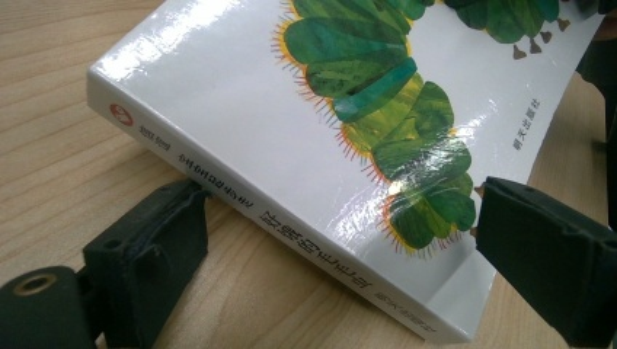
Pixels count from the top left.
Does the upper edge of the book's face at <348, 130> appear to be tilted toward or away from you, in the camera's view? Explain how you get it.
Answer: Normal (right, down, forward): [0.35, -0.24, -0.91]
Result: away from me
